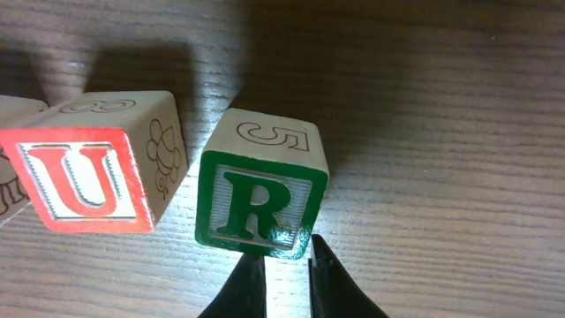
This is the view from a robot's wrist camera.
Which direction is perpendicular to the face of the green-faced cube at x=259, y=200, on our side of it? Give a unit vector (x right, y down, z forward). (-0.03, 0.40, -0.92)
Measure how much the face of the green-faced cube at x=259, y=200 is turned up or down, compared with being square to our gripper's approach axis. 1 deg up
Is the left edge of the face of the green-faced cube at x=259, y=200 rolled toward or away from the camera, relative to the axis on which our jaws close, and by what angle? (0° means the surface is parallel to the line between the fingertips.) 2 deg away
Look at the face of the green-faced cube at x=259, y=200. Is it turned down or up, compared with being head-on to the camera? Down
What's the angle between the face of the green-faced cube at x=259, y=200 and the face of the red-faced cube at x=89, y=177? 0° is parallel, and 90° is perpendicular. 4 deg
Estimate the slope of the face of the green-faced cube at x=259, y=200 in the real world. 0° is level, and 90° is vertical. 4 deg
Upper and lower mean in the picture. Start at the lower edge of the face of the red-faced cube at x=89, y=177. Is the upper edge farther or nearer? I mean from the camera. Nearer
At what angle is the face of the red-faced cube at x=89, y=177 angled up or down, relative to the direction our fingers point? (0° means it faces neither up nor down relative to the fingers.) 2 deg down
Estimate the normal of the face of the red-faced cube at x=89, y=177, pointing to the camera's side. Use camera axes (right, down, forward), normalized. (0.00, 0.45, -0.89)
